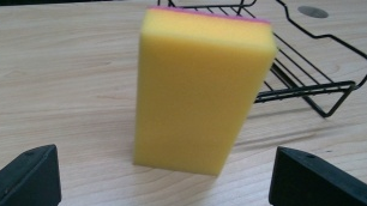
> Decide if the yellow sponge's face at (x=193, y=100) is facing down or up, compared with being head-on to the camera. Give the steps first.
Normal (right, down, forward): (-0.02, 0.62, -0.78)
Result: Down.
